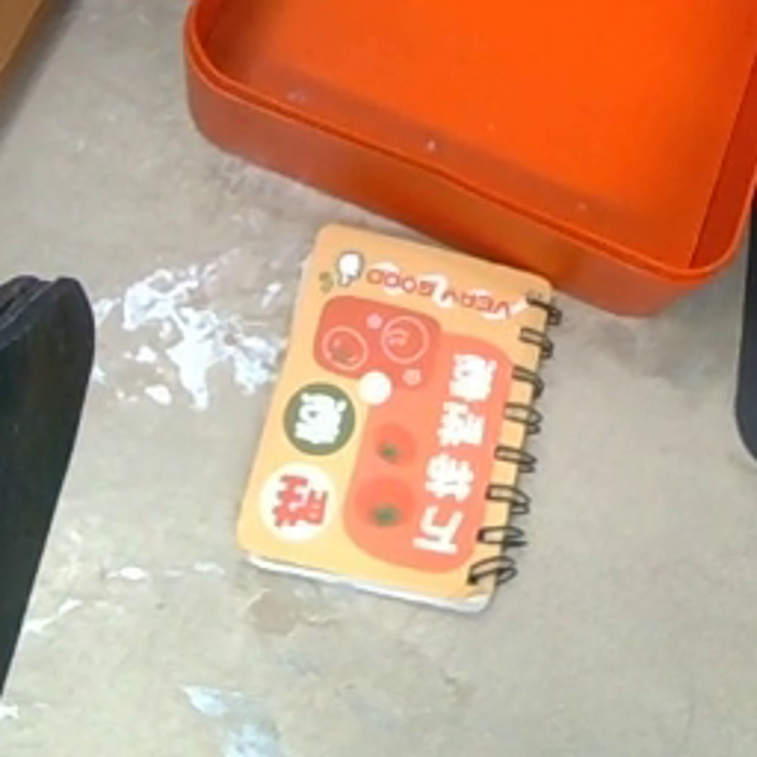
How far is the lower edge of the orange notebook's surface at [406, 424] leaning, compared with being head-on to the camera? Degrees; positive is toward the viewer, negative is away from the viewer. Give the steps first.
Normal (right, down, forward): x=0.05, y=-0.15, z=-0.99
Result: 7
